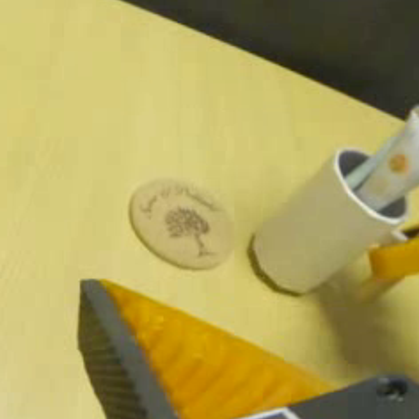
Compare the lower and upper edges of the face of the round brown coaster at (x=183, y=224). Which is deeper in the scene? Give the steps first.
Normal (right, down, forward): [0.50, -0.58, -0.64]
Result: The upper edge
